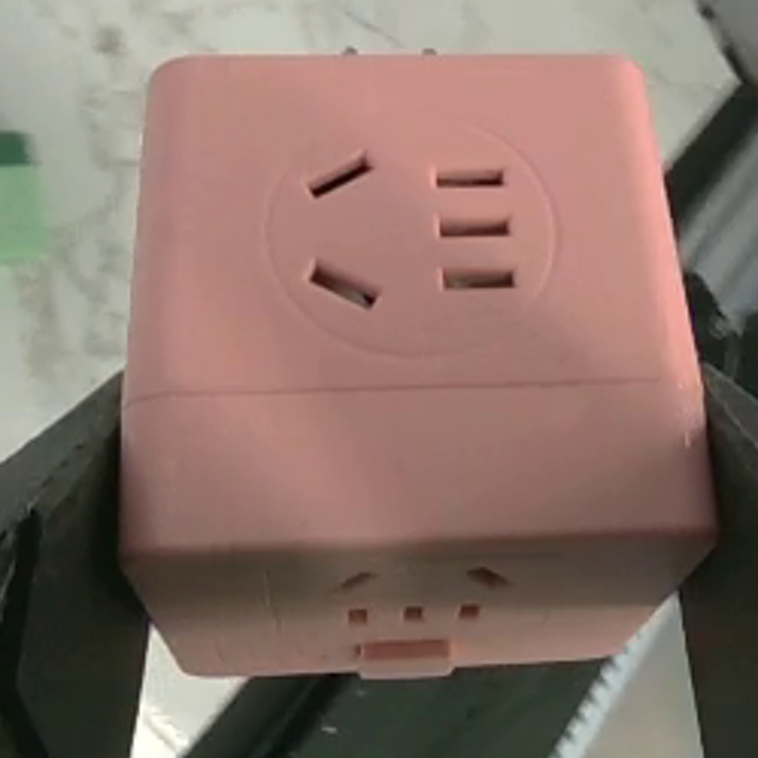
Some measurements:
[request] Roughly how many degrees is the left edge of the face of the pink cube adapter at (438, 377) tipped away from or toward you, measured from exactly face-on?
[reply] 4 degrees toward.
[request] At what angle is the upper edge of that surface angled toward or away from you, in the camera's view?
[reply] 24 degrees away.
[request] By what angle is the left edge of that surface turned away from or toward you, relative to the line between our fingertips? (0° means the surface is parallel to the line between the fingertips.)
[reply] 4 degrees toward.
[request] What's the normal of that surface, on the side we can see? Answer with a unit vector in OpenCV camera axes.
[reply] x=0.02, y=-0.40, z=-0.92
